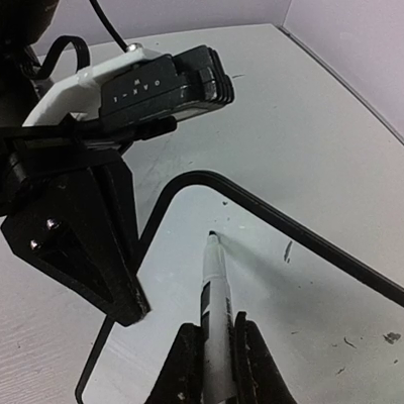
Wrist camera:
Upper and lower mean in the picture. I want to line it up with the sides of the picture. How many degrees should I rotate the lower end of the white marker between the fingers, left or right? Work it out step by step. Ends: lower (x=220, y=403); upper (x=212, y=231)
Result: turn it left by 3°
